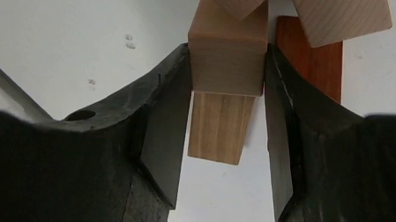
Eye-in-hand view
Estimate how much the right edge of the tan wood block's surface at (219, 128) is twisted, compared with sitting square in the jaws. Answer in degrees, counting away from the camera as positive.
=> -5
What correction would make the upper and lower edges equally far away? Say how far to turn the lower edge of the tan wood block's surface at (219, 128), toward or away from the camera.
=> turn it 51° toward the camera
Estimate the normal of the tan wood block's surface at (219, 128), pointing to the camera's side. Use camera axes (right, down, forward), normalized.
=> (-0.19, 0.74, -0.65)
